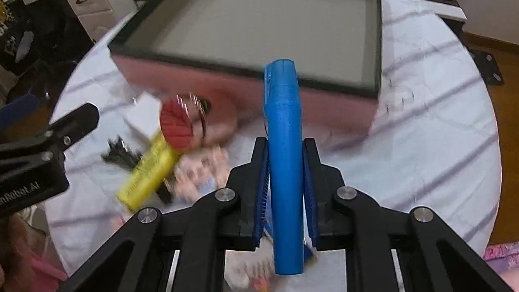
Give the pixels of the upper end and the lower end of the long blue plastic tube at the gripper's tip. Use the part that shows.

281,59 and 289,274

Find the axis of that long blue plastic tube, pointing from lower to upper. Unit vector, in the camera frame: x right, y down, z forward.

[0.00, -0.97, 0.26]

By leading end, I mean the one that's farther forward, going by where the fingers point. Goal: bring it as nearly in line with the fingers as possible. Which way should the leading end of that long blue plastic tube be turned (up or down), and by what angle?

Turn it 46 deg down.

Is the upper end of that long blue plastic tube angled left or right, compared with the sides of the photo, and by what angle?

2 deg left.

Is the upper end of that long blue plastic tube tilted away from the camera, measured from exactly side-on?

Yes.

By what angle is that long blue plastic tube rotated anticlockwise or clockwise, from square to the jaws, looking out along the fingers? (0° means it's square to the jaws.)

3 deg anticlockwise.

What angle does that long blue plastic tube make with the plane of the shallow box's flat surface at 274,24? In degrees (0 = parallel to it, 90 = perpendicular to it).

10 deg.

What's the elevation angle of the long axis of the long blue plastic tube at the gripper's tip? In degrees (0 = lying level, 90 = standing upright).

11 deg.

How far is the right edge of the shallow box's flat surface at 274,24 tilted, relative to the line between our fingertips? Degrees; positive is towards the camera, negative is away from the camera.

4

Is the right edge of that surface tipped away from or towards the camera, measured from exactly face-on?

Towards the camera.

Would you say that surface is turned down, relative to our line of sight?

No.

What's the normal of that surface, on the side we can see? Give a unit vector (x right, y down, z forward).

[-0.14, -0.42, -0.90]

